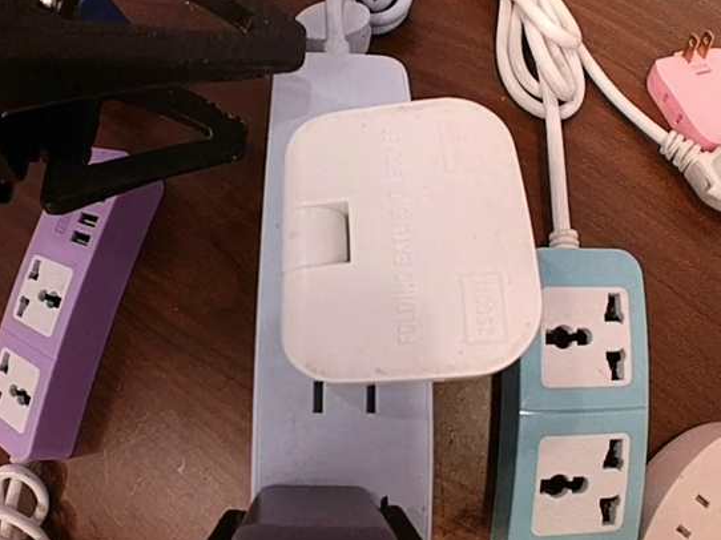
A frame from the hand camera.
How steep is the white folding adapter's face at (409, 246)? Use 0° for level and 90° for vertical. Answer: 4°
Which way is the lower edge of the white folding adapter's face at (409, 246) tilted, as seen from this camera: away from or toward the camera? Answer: toward the camera
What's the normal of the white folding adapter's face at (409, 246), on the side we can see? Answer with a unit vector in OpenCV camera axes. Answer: (-0.19, -0.28, -0.94)
